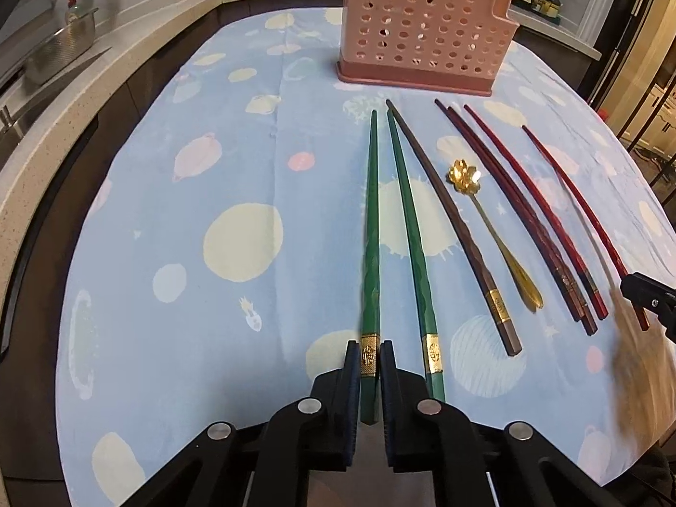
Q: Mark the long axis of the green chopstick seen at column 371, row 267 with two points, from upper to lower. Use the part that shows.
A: column 373, row 110 and column 369, row 424
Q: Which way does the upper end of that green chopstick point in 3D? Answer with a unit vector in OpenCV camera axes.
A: (0.07, -0.83, 0.55)
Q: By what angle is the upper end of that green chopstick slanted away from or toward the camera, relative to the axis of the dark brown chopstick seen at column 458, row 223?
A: Away by 6°
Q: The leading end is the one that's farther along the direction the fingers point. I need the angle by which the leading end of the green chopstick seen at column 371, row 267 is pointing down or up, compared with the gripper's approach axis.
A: Up by 45°
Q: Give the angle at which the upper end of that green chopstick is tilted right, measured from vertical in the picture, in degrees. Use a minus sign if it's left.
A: 1
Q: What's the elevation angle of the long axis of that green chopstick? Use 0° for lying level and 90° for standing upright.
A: 3°
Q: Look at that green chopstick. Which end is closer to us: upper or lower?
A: Lower
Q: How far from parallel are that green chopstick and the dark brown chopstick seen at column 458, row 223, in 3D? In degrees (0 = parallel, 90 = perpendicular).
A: 17°
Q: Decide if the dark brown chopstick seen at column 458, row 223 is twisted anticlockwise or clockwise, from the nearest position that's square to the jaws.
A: Anticlockwise
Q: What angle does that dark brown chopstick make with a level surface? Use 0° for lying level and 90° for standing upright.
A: 0°
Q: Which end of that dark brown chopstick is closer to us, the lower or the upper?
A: Lower
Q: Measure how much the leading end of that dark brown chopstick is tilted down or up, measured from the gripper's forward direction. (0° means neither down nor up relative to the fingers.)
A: Up by 49°
